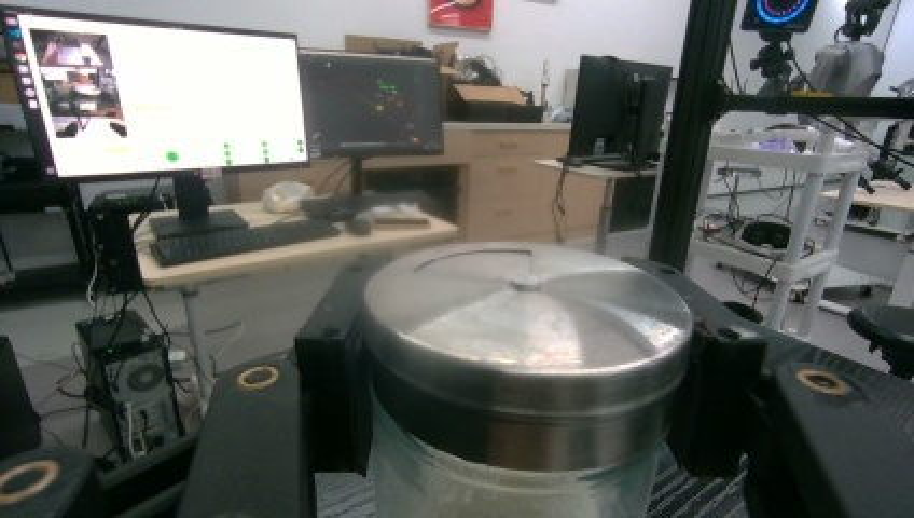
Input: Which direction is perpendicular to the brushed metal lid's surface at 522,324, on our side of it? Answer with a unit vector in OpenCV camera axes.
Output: x=0.02, y=-0.93, z=-0.37
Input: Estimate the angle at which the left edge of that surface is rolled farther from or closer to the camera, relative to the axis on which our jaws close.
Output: 1 degree closer to the camera
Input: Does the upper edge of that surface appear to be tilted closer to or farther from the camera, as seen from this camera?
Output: farther from the camera
